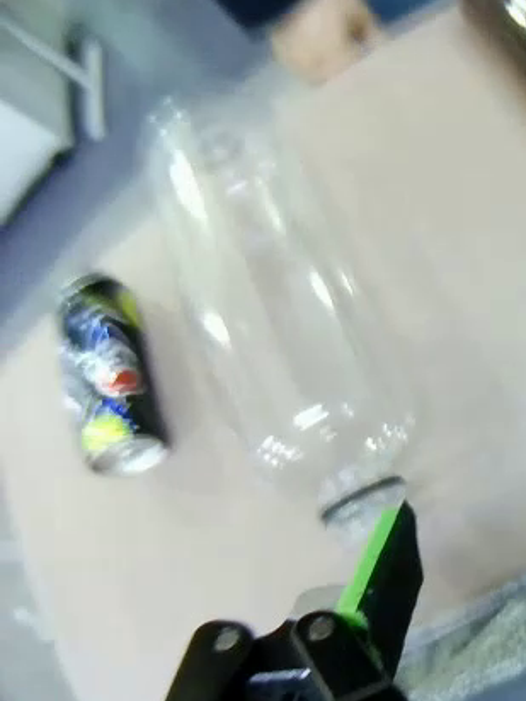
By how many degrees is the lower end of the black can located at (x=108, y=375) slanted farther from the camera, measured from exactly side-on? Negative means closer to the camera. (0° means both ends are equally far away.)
-22
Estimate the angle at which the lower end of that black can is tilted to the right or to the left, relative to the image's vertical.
12° to the right.
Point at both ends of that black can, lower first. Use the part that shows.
(x=132, y=473) and (x=90, y=274)
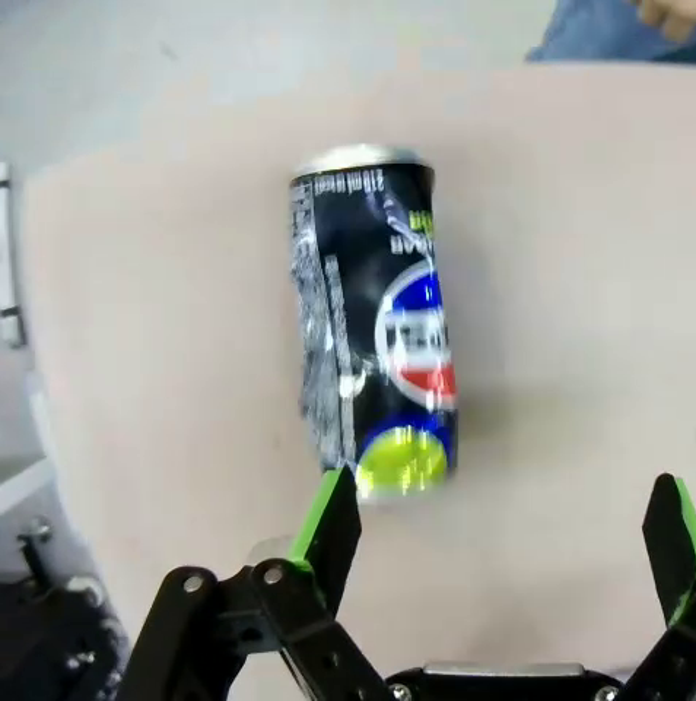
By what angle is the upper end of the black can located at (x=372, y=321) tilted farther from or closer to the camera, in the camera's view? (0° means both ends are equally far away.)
6° closer to the camera.
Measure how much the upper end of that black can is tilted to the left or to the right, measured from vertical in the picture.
6° to the left.
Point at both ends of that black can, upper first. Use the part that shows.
(x=356, y=146) and (x=395, y=495)
